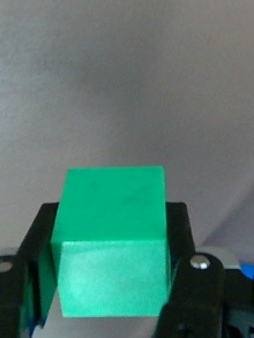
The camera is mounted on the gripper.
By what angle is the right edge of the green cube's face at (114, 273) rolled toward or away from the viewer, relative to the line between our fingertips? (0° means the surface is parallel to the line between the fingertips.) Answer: toward the viewer by 3°
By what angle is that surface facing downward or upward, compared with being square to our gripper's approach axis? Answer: downward by 16°
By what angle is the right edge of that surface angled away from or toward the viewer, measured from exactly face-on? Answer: toward the viewer by 7°
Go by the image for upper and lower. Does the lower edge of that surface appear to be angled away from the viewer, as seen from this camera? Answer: yes
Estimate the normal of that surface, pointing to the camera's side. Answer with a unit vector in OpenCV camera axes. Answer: x=-0.07, y=0.58, z=-0.81
